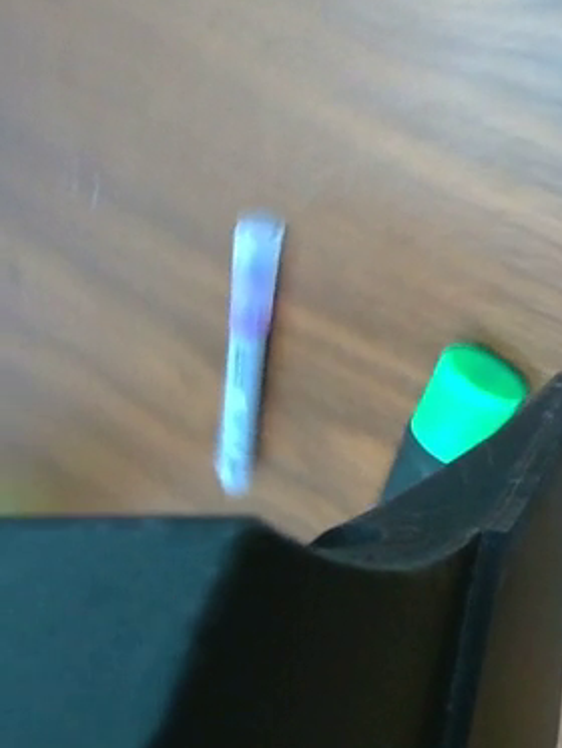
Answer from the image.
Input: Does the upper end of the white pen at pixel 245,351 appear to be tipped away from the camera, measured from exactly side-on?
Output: No
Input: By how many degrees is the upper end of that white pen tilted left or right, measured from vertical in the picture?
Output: 6 deg right
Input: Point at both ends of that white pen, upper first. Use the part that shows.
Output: 259,212 and 232,494
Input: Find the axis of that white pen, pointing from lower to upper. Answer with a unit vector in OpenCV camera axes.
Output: [0.07, -0.72, -0.69]
